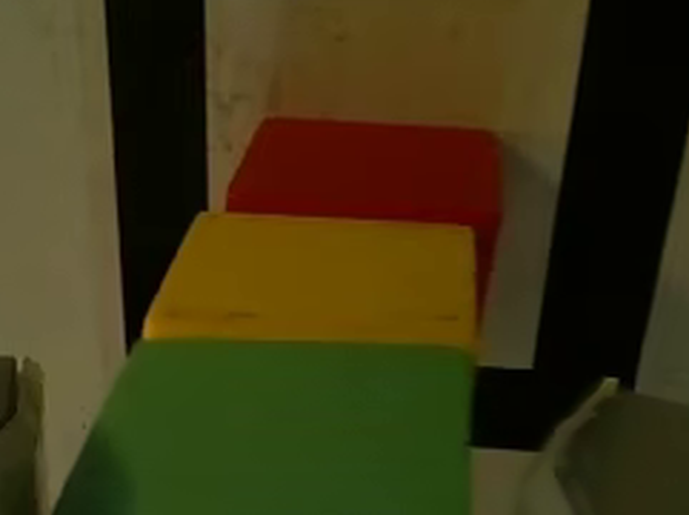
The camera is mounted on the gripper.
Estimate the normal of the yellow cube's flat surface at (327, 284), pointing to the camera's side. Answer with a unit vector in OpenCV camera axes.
x=0.06, y=-0.91, z=-0.41
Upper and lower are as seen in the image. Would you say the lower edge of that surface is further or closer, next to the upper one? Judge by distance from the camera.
Closer
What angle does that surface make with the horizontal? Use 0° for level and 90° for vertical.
89°
